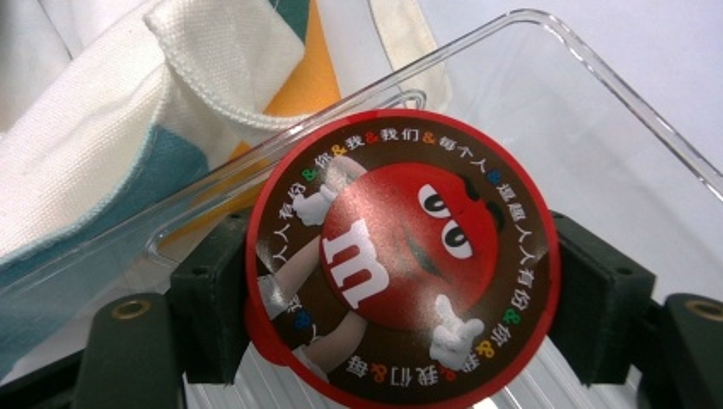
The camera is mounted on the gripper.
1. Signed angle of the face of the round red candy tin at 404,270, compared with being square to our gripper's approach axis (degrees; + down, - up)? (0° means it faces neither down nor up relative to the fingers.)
-34
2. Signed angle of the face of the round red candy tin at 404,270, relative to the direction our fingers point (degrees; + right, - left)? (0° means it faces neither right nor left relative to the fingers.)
0
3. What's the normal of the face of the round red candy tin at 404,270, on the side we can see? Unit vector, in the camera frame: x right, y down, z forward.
(0.02, -0.28, -0.96)
